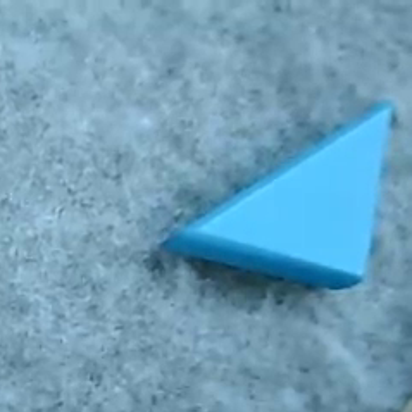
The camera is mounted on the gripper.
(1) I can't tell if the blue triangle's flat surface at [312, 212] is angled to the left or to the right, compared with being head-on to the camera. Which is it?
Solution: right
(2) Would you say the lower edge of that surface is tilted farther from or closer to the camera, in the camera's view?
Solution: closer
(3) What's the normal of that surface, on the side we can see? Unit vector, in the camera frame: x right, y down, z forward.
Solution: x=0.46, y=-0.28, z=-0.84
